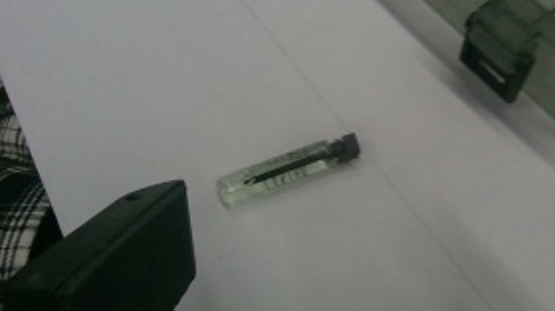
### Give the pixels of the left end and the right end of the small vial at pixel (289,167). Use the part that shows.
(218,192) and (357,144)

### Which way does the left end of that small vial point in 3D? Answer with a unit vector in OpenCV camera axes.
(-0.93, 0.33, 0.14)

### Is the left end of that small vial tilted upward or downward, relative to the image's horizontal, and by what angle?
Down by 19°

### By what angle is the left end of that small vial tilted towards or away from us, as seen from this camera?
Away by 7°

